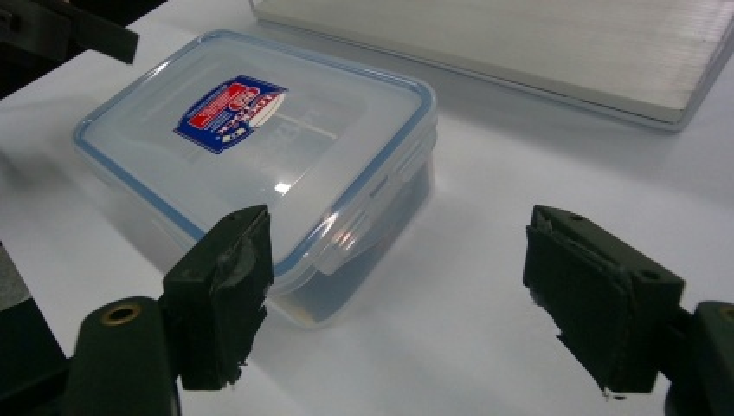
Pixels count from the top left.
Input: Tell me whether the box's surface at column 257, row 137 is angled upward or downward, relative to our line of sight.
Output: up
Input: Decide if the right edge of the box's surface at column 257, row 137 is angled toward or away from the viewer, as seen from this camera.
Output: toward
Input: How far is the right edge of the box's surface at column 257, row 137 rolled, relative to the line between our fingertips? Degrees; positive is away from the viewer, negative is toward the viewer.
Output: -12
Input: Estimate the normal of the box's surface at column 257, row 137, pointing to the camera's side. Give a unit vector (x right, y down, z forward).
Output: [-0.20, -0.55, -0.81]
